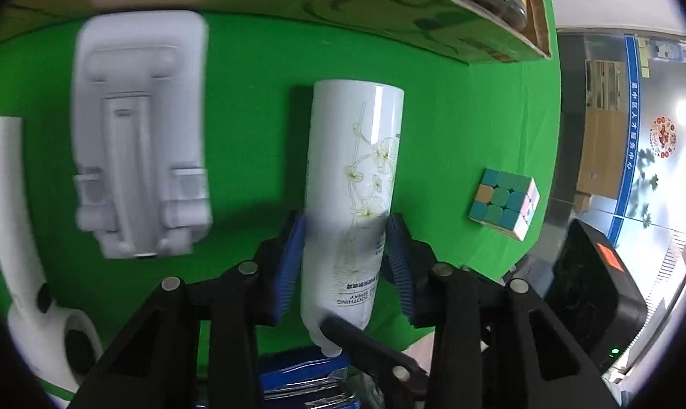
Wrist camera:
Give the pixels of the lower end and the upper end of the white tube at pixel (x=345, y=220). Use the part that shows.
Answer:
(x=330, y=356) and (x=359, y=81)
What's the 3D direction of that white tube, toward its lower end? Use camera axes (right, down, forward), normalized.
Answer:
[-0.09, 0.94, 0.32]
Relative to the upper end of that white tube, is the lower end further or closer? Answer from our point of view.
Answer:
further
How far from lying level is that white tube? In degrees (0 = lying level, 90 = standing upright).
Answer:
0°
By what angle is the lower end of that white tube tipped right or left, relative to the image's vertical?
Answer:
left by 6°
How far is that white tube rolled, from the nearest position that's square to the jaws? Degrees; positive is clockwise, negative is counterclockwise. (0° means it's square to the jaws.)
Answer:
5
